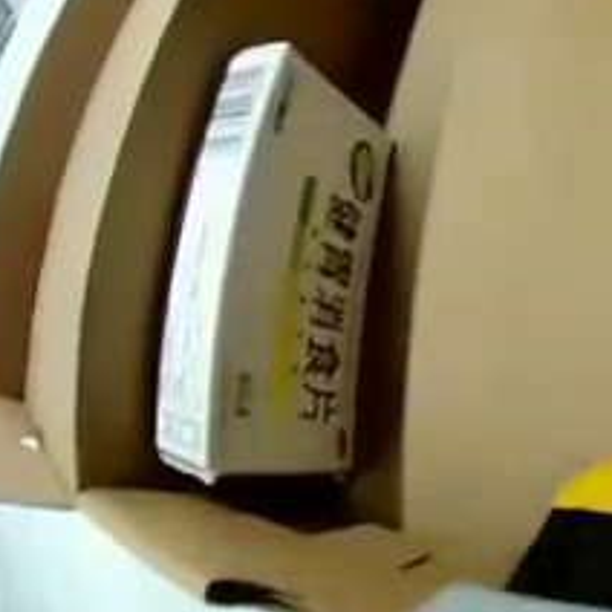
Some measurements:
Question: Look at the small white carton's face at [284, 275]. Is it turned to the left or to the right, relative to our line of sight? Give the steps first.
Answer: Normal (right, down, forward): [0.72, 0.06, -0.69]
Result: right

